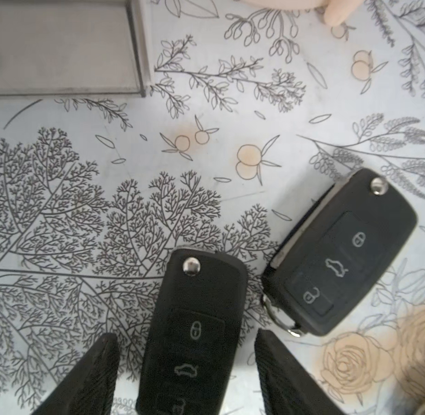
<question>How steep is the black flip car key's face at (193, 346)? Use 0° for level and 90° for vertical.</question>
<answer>2 degrees</answer>
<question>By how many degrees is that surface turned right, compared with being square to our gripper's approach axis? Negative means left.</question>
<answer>5</answer>
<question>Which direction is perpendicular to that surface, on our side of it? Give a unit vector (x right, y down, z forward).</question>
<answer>x=0.20, y=-0.06, z=-0.98</answer>
